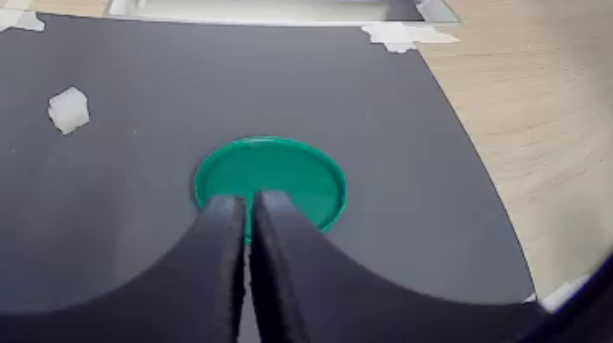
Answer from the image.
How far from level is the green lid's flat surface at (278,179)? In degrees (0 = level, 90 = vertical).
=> 2 degrees
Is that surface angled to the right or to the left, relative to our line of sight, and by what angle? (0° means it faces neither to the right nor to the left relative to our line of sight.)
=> 6 degrees right
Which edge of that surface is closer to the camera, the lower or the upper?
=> Lower
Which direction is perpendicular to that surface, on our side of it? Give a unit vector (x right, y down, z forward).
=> (0.12, -0.64, -0.76)
